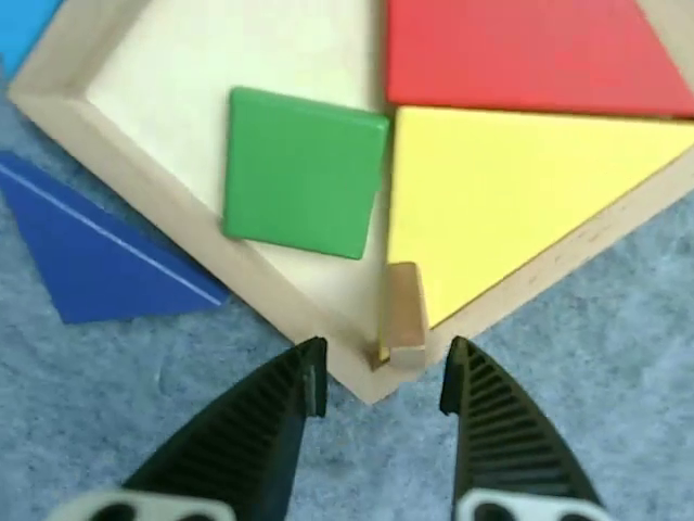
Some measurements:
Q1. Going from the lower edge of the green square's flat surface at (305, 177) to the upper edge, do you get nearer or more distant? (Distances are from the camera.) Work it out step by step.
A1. Normal (right, down, forward): x=-0.06, y=0.44, z=-0.90
Result: Nearer.

